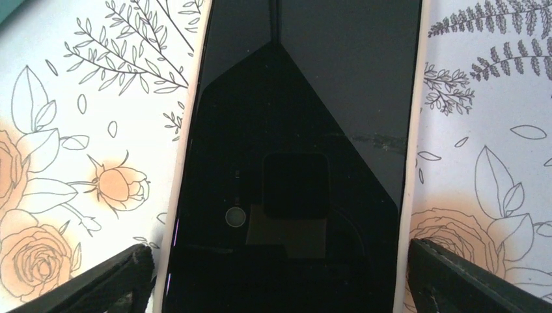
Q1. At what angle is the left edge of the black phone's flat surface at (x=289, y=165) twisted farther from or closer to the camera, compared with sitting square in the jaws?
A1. closer by 1°

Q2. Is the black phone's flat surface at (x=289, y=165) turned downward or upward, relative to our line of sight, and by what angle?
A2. up by 4°

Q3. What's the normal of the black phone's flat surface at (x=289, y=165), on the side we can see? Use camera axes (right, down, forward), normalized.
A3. [-0.03, -0.11, -0.99]

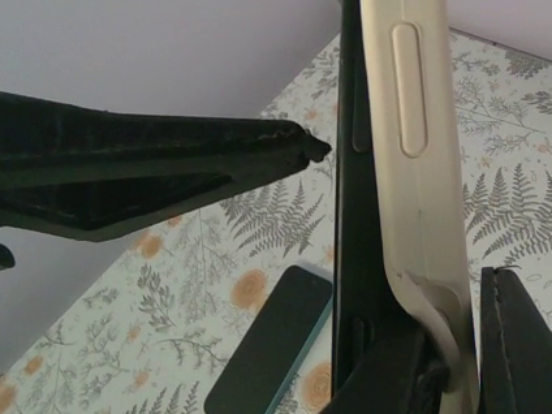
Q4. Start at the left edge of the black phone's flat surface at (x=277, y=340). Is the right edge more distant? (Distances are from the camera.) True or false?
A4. false

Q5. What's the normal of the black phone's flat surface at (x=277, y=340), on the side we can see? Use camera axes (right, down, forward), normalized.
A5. [-0.57, -0.48, -0.66]

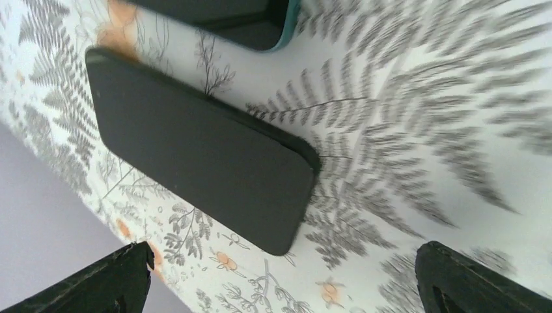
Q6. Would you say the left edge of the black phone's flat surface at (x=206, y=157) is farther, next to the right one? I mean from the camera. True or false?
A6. true

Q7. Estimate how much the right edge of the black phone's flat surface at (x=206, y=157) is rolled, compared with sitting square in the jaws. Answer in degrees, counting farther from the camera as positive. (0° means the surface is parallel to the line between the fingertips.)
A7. -28

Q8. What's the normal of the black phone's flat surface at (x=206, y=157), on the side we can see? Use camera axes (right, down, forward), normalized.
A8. [-0.49, 0.43, -0.76]

